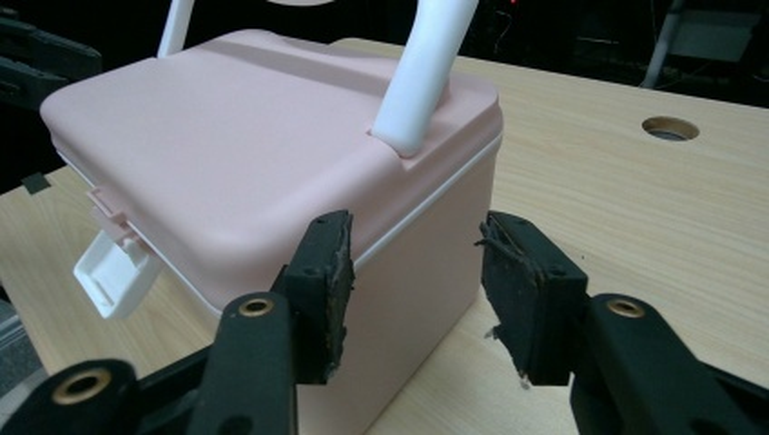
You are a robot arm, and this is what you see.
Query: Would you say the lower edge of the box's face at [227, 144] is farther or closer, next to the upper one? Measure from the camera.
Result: closer
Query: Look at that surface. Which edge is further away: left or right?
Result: the left edge
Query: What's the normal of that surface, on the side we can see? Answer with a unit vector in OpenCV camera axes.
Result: [-0.09, -0.73, -0.67]
